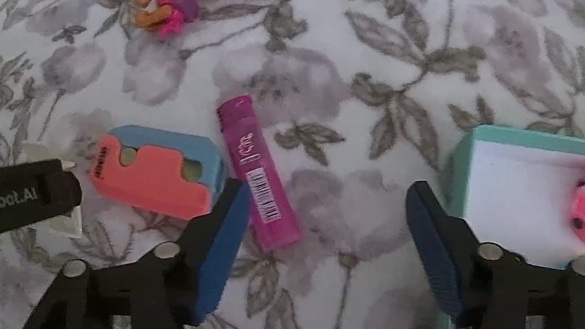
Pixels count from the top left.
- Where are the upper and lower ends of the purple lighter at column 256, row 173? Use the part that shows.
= column 232, row 98 and column 285, row 246
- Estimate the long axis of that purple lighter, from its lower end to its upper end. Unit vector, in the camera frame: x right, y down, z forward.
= x=-0.35, y=-0.88, z=0.31
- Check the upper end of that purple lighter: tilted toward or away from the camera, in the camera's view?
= Away
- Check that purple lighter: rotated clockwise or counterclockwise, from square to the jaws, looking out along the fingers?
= Counterclockwise
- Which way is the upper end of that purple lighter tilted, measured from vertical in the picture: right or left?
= Left
